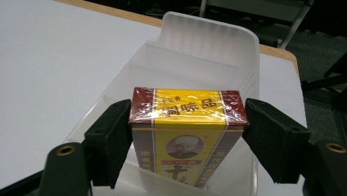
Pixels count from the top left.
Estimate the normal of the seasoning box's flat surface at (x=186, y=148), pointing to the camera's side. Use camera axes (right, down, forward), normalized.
(0.00, 0.72, -0.69)
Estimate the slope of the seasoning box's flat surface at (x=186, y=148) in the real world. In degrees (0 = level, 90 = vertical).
87°
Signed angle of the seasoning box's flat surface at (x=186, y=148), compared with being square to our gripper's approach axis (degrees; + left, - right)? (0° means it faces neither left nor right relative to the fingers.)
0
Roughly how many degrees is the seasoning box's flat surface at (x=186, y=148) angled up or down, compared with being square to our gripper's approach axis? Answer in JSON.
{"direction": "down", "degrees": 28}
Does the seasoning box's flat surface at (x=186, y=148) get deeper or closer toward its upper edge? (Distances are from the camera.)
Closer
